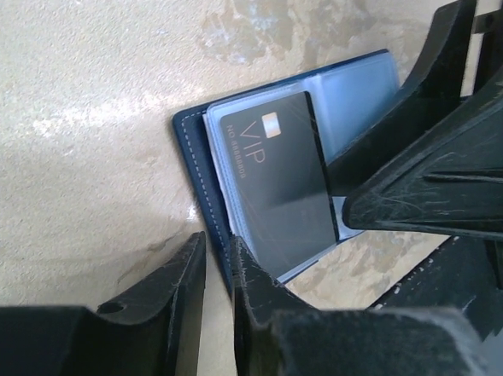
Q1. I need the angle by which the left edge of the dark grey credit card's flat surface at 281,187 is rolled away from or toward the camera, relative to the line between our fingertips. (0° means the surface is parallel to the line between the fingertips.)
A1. 29° toward the camera.

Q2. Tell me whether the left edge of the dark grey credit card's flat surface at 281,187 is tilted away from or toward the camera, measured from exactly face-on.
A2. Toward the camera.

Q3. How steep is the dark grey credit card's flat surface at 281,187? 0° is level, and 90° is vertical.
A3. 1°.

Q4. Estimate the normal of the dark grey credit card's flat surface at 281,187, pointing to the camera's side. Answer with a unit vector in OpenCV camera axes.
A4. x=0.54, y=0.04, z=-0.84

